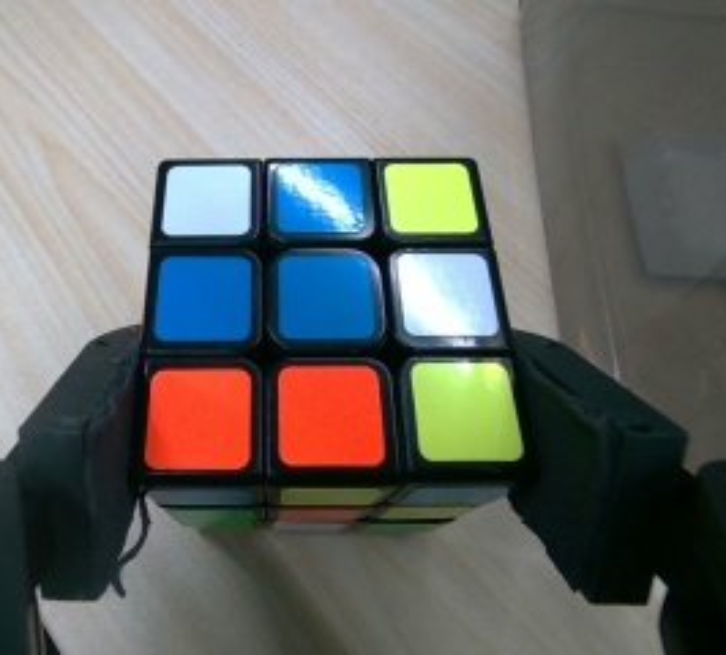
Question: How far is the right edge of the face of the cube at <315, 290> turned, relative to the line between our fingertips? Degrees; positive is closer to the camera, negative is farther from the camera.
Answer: 1

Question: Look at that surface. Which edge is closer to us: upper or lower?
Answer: lower

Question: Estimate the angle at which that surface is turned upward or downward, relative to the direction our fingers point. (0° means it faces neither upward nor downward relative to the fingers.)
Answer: 43 degrees up

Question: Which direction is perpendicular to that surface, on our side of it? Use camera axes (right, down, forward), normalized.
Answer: (0.14, -0.43, -0.89)

